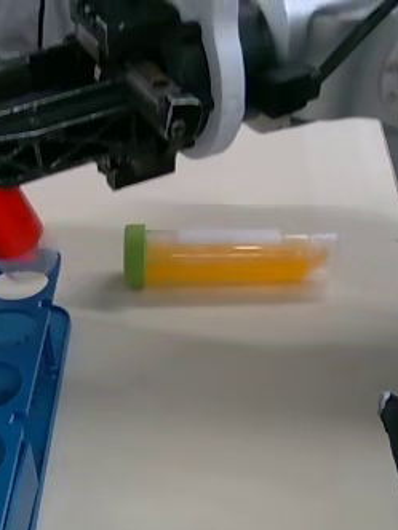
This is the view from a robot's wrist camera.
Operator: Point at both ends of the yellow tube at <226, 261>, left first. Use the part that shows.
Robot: <123, 260> and <333, 262>
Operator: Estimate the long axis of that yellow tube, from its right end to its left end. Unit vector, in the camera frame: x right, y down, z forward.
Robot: (-0.99, -0.02, -0.13)
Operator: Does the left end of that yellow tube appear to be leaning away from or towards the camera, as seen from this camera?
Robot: Towards.
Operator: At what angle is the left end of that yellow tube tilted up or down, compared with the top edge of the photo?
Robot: 0°.
